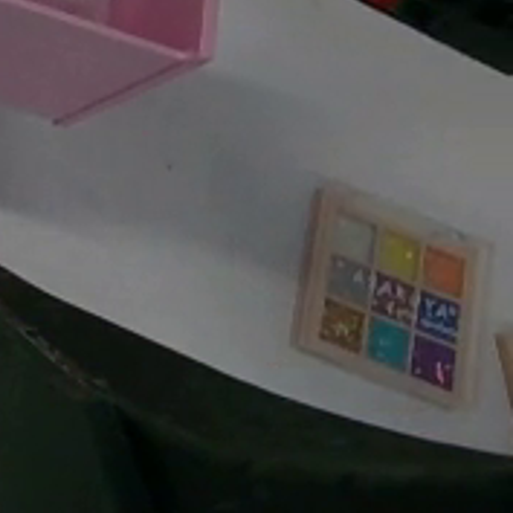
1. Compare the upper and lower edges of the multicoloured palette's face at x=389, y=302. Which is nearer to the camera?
Lower.
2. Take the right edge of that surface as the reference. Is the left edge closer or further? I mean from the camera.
Closer.
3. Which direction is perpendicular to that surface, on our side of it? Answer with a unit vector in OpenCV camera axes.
x=0.58, y=-0.20, z=-0.79
